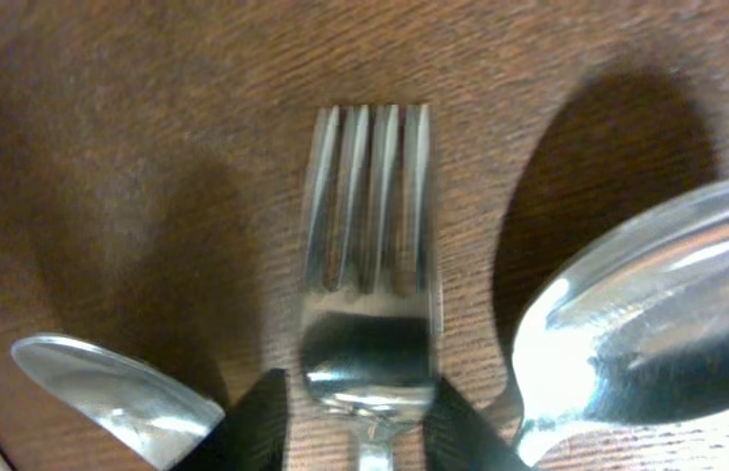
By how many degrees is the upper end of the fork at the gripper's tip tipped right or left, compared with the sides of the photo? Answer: 2 degrees left
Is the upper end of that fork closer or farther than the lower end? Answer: closer
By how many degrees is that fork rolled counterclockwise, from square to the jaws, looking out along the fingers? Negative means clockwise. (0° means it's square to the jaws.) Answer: 3
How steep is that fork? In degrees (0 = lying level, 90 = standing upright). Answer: 10 degrees
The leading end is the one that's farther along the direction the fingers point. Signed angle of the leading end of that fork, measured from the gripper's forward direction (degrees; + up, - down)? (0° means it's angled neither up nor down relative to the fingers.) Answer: 73
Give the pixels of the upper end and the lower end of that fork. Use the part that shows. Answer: x=364, y=106 and x=380, y=470
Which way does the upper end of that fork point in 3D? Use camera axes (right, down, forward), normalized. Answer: [-0.04, -0.99, -0.14]
